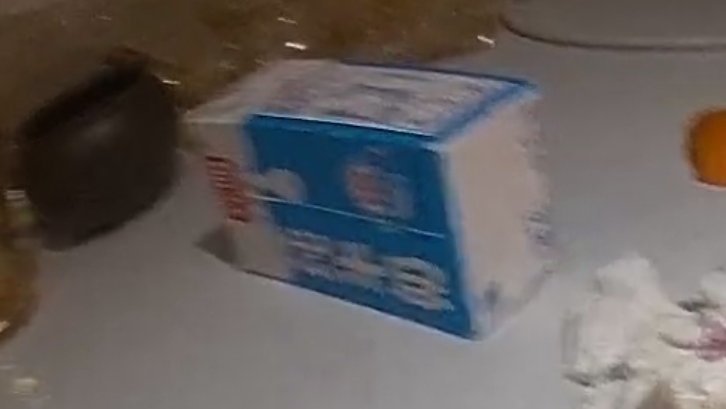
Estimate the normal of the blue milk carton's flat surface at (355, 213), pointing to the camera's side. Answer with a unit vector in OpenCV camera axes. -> (-0.66, 0.51, -0.55)
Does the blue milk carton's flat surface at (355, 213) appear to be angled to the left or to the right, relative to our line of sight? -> to the left
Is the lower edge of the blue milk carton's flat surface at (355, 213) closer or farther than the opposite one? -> farther
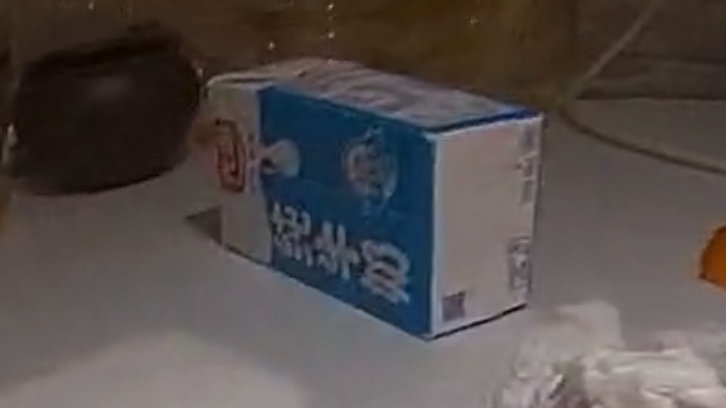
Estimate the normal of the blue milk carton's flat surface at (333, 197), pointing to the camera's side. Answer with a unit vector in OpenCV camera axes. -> (-0.79, 0.23, -0.57)
